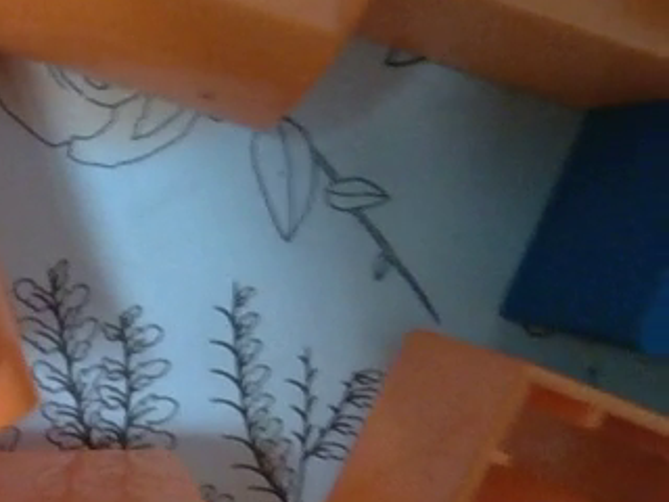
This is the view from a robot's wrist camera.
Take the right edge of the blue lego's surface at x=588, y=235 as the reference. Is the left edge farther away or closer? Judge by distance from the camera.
Farther away
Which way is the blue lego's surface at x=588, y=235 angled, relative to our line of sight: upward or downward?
Up
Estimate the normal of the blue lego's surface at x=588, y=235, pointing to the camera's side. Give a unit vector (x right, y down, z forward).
(-0.86, -0.27, -0.44)
